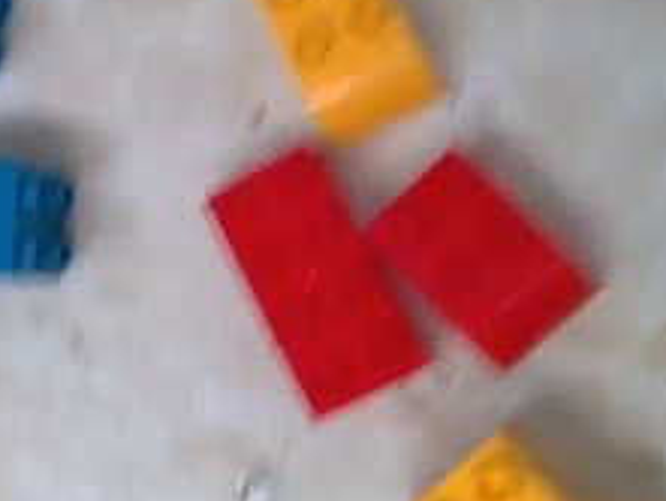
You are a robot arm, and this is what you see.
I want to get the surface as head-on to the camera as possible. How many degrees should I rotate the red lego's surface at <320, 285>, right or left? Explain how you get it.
Normal (right, down, forward): x=-0.21, y=-0.05, z=-0.98
Result: turn it right by 12°
